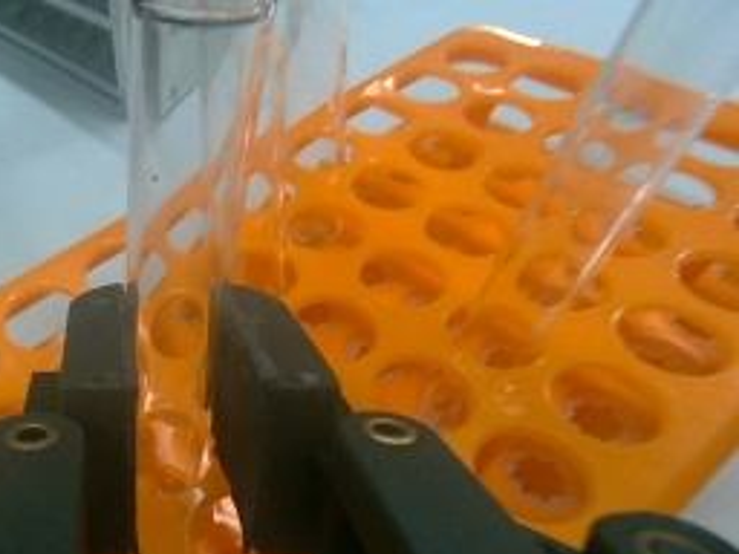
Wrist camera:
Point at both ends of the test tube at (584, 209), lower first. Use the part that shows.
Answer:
(480, 367) and (725, 0)
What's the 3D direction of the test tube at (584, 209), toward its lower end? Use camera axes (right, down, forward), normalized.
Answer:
[-0.17, 0.63, 0.75]
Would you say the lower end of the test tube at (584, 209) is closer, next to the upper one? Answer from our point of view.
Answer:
no
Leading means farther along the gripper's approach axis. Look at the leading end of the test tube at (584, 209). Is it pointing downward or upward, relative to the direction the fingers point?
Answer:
down
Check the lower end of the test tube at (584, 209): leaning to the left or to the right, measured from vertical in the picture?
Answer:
left
